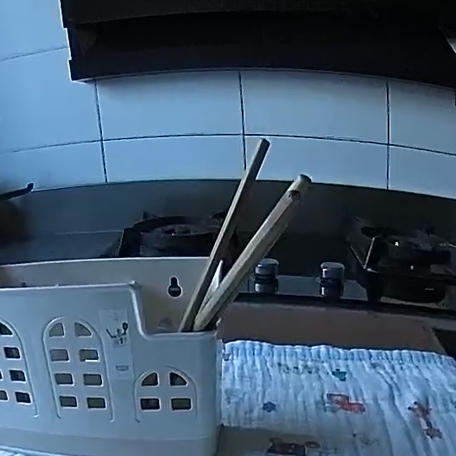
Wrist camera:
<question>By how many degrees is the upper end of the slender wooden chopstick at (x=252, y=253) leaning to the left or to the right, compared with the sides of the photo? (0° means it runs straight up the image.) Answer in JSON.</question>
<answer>{"direction": "right", "degrees": 36}</answer>
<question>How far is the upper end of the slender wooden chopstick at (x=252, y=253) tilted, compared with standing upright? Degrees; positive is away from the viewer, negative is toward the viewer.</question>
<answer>-27</answer>
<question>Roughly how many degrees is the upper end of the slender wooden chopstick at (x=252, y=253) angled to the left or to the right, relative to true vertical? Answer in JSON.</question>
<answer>{"direction": "right", "degrees": 31}</answer>
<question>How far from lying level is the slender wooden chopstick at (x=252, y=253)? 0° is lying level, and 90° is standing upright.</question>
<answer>52 degrees</answer>
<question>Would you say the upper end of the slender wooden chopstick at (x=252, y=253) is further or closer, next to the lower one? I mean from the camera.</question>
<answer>closer</answer>
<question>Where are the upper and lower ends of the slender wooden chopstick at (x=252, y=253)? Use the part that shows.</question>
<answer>(x=308, y=177) and (x=196, y=331)</answer>
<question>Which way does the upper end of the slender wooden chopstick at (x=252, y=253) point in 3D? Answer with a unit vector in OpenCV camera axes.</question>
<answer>(0.45, -0.70, -0.55)</answer>
